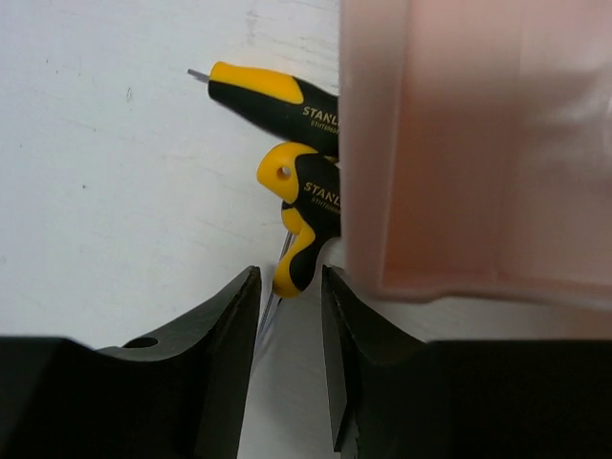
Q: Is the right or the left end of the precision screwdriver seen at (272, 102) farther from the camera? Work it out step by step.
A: Ends: right (349, 136); left (189, 66)
Axis, left to right (right, down, forward): x=0.84, y=0.46, z=-0.29
Result: the left end
